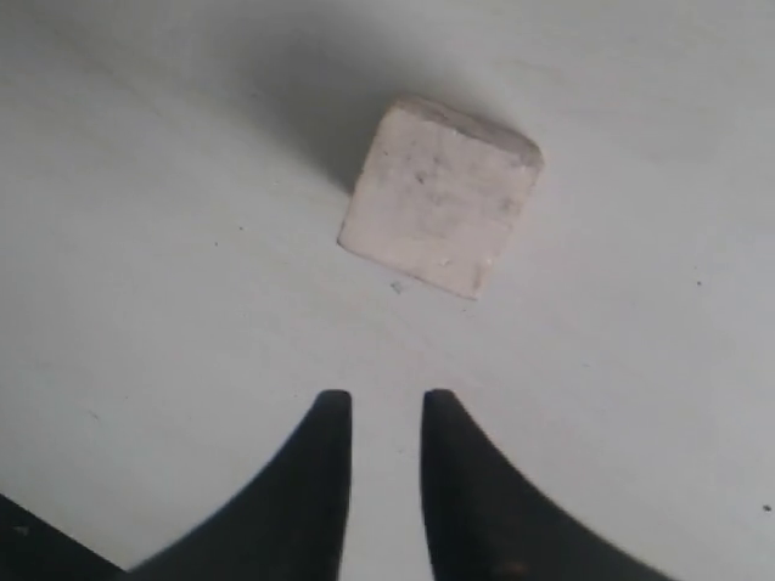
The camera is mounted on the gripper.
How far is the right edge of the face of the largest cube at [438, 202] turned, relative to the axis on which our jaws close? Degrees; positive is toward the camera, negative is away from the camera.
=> 13
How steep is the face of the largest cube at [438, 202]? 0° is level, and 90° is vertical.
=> 1 degree.
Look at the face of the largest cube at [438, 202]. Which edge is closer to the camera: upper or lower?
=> Upper.
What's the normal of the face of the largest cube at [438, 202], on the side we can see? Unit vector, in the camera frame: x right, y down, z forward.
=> (-0.21, 0.34, -0.92)
